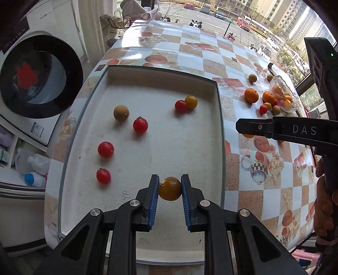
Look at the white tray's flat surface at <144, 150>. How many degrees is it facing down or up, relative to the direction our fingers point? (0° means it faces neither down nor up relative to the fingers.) Up by 35°
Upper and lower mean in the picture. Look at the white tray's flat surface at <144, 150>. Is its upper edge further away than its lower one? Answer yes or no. Yes
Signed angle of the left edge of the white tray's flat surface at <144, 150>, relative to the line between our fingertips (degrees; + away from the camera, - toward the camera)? -7
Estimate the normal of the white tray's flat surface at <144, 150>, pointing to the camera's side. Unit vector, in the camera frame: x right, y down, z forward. x=0.13, y=-0.38, z=-0.91
